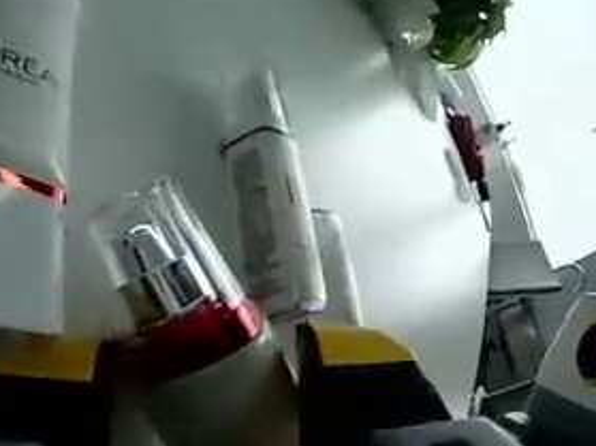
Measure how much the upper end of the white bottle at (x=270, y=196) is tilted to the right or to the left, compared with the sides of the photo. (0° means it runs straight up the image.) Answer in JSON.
{"direction": "left", "degrees": 10}
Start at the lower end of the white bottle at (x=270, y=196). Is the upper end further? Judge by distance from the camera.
Yes.
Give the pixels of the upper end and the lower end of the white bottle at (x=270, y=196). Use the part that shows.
(x=247, y=73) and (x=290, y=318)
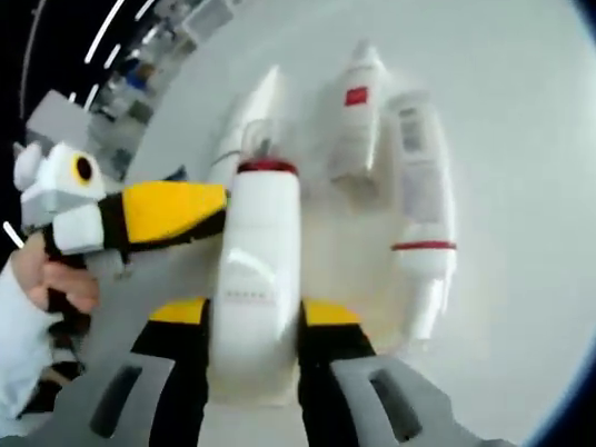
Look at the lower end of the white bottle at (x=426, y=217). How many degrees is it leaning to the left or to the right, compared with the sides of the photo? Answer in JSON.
{"direction": "right", "degrees": 2}
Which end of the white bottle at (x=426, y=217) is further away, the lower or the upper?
The upper end.
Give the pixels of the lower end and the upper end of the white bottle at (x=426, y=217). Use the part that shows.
(x=415, y=342) and (x=406, y=93)
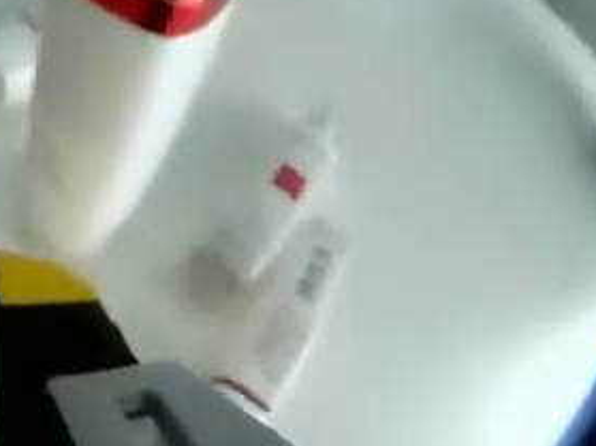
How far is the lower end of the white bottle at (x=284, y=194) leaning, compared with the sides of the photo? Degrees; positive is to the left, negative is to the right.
35
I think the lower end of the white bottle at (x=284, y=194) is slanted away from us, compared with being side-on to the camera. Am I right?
No.
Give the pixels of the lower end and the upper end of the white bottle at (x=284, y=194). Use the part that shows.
(x=225, y=269) and (x=334, y=113)
